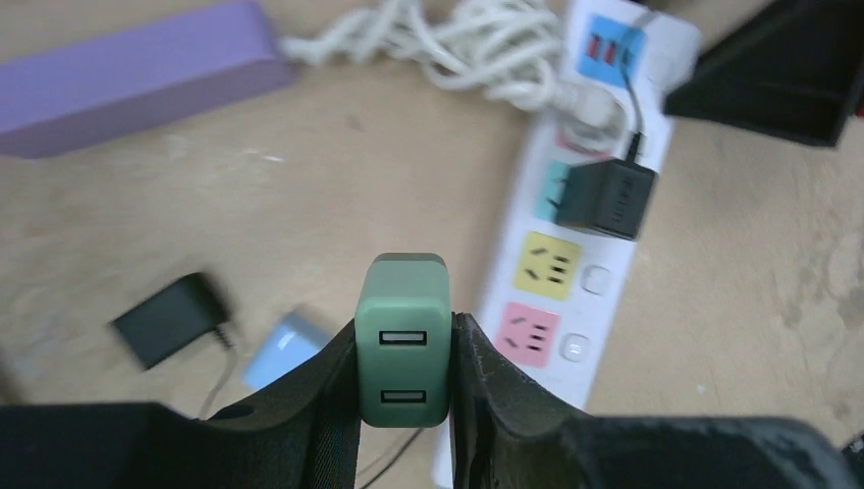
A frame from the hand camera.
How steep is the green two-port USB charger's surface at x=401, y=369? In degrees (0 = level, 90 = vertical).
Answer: 10°
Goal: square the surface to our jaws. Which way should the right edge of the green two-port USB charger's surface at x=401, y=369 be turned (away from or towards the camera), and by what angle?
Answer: Turn it 1° towards the camera
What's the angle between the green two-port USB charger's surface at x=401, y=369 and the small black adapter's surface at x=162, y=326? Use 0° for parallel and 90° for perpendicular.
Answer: 12°
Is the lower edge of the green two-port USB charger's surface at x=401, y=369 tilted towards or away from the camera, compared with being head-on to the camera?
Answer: Away
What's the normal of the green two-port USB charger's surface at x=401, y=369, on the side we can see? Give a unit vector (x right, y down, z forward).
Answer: [0.01, 0.24, -0.97]
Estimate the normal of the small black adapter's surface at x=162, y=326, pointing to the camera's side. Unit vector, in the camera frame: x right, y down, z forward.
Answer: [0.10, 0.05, -0.99]
